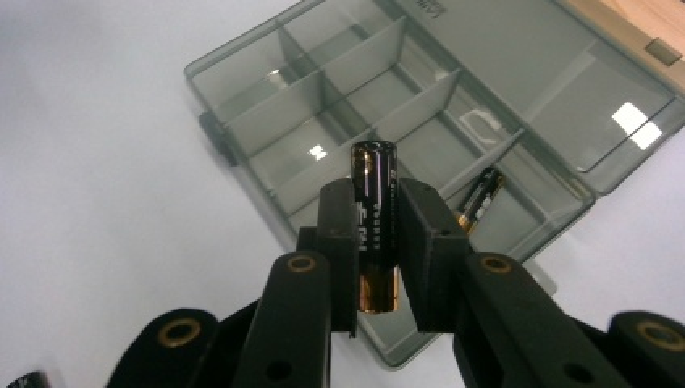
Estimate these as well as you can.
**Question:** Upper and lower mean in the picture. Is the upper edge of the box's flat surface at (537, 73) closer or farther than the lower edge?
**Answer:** farther

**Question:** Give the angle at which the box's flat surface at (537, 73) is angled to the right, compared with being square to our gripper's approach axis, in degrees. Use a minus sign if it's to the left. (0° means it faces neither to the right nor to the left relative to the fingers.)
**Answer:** -4

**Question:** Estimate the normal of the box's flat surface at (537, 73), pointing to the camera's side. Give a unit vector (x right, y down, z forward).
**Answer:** (-0.04, -0.33, -0.94)

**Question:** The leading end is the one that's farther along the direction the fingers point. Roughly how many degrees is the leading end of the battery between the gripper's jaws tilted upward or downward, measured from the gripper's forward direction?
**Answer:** up by 66°

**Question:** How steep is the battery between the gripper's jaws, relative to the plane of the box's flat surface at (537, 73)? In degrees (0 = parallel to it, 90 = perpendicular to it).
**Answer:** 13°

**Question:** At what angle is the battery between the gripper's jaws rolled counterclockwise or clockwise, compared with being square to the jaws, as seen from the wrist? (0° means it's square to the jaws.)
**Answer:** CCW by 3°

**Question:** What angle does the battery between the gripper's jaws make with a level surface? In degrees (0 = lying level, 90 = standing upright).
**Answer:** 13°

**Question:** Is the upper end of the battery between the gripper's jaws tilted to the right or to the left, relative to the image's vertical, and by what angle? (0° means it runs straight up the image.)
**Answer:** left by 3°

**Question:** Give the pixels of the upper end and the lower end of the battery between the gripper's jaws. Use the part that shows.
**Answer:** (373, 141) and (381, 312)

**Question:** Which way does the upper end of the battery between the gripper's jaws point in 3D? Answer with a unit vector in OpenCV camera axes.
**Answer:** (-0.04, -0.99, 0.11)

